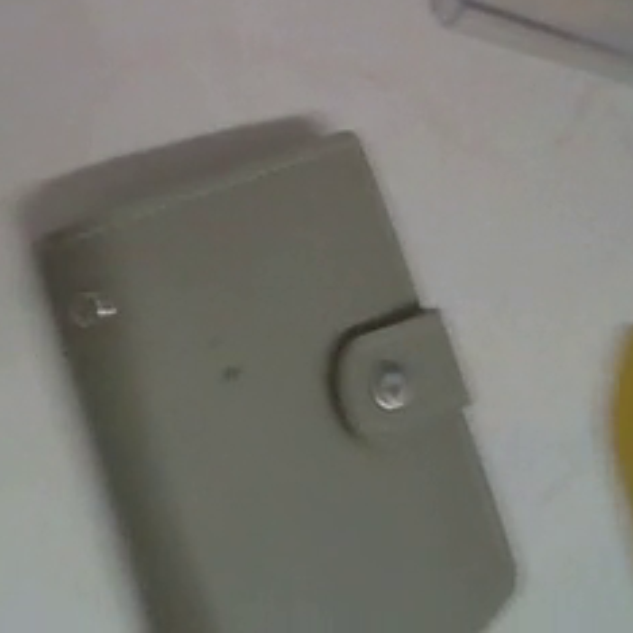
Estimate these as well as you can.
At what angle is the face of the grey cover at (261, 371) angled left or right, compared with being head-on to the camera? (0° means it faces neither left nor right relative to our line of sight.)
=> 28° right.
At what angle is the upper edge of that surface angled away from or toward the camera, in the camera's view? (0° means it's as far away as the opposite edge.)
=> 11° away.
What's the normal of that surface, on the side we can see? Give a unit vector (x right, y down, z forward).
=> [0.50, -0.21, -0.84]
